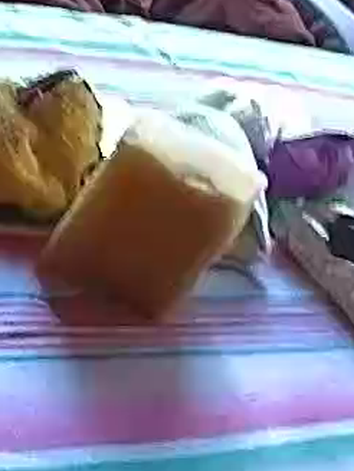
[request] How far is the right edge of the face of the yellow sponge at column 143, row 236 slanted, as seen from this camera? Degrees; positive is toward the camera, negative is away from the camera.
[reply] 12
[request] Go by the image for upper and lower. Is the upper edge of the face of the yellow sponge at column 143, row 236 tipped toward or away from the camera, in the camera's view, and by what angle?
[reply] toward by 24°
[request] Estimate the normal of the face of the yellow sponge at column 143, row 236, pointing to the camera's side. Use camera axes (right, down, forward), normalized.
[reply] [-0.15, 0.40, -0.90]
